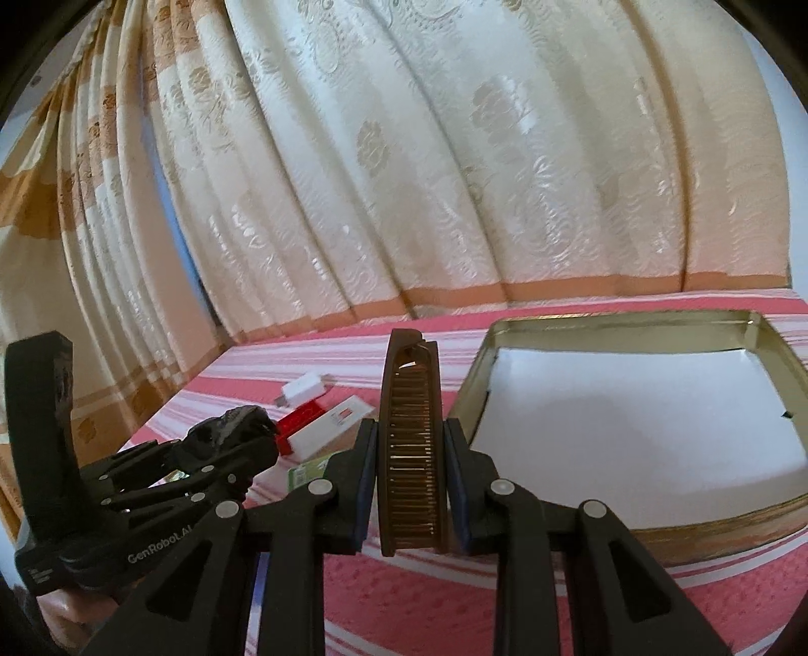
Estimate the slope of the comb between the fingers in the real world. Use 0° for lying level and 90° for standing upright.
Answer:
20°
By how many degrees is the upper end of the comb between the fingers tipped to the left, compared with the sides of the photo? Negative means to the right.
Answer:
1
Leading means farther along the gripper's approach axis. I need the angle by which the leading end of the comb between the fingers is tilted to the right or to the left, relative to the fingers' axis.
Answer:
to the left by 1°
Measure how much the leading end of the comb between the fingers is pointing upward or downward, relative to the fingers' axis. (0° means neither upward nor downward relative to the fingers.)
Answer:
upward by 35°
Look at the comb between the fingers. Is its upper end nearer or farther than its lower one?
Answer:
farther
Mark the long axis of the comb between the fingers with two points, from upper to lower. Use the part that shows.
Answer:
x=409, y=328 and x=414, y=555
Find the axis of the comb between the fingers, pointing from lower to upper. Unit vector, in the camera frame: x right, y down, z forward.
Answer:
[0.00, -0.72, 0.69]
